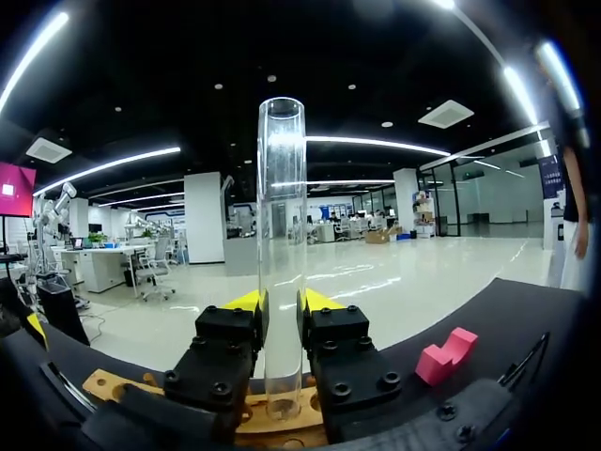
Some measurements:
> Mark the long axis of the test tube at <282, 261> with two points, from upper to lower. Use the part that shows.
<283, 98> and <285, 420>
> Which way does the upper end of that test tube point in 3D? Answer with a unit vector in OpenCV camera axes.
x=-0.01, y=-1.00, z=0.03
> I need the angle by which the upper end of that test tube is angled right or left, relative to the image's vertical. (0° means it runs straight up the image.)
0 degrees
